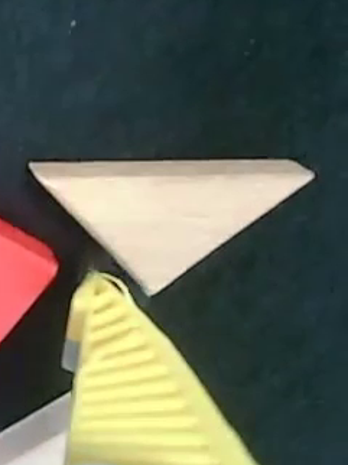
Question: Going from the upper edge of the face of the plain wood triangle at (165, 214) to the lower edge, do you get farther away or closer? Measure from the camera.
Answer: Farther away.

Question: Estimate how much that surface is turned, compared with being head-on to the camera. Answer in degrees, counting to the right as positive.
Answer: 24

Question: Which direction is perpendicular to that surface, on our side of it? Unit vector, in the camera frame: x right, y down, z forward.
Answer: (0.37, 0.49, -0.79)

